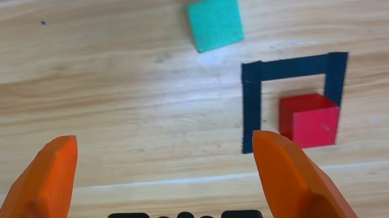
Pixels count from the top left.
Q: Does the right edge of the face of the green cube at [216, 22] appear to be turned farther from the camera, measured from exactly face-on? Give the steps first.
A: Normal (right, down, forward): [0.08, 0.34, -0.94]
Result: Yes.
